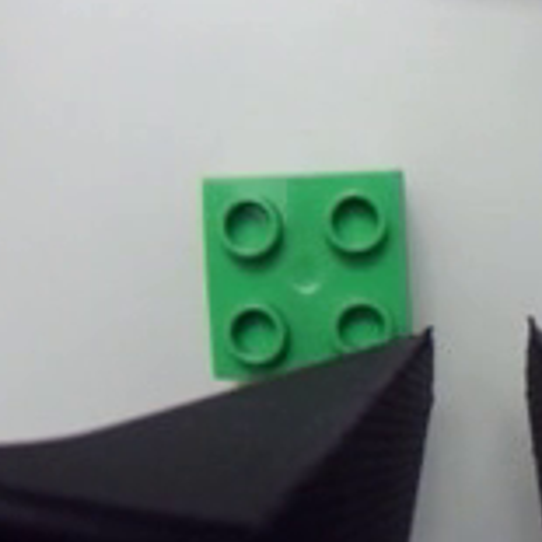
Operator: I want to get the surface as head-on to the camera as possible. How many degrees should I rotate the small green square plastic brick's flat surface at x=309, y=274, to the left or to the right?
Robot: 0°
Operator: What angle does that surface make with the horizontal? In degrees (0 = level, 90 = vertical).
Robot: 4°
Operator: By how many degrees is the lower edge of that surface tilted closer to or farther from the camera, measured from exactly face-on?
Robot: Farther from the camera by 4°
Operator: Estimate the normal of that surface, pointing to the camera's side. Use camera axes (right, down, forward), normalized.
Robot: x=-0.05, y=0.07, z=-1.00
